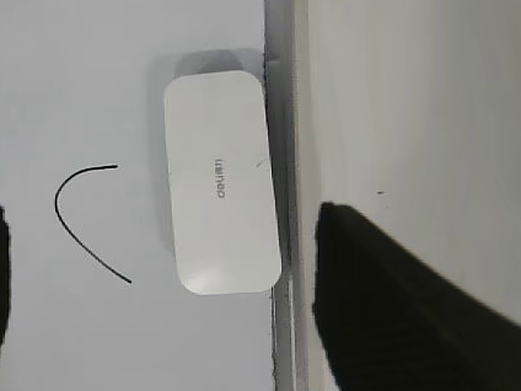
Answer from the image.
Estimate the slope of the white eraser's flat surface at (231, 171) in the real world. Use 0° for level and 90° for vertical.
2°.
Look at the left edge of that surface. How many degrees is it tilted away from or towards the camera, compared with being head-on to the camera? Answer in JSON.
{"direction": "away", "degrees": 3}
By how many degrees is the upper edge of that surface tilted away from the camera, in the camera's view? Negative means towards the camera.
4
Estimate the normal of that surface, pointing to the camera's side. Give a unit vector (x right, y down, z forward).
x=0.00, y=-0.03, z=-1.00
